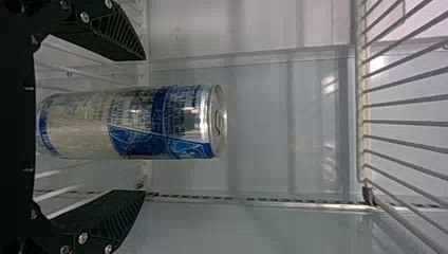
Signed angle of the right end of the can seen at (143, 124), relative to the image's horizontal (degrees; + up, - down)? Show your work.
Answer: Ends: right (226, 122); left (36, 127)
Result: 2
